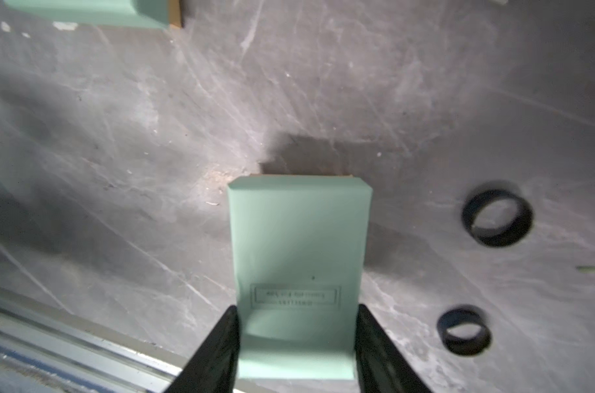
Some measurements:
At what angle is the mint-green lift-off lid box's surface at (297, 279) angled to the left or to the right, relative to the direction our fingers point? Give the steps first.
Normal (right, down, forward): [0.01, 0.19, -0.98]
Fingers: [-0.02, -0.46, 0.89]
Result: to the left by 1°

